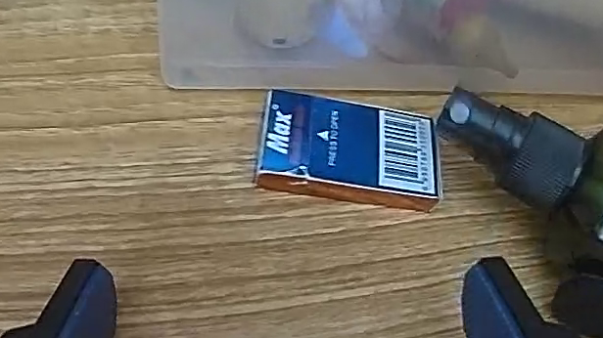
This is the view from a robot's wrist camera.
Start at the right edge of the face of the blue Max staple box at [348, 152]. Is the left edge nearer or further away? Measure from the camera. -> nearer
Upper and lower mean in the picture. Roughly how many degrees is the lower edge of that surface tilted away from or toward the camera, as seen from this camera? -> 35° toward the camera
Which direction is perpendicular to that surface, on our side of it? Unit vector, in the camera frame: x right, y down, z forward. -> [0.19, -0.54, -0.82]
